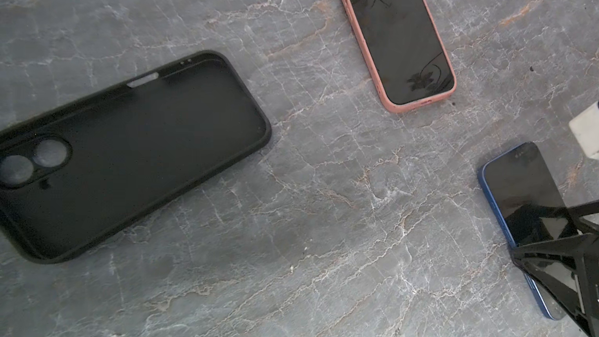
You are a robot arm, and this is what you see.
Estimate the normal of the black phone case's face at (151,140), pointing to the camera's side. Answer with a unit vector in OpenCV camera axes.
x=-0.04, y=-0.29, z=-0.96
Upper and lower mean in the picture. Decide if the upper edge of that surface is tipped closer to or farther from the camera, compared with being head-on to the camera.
farther
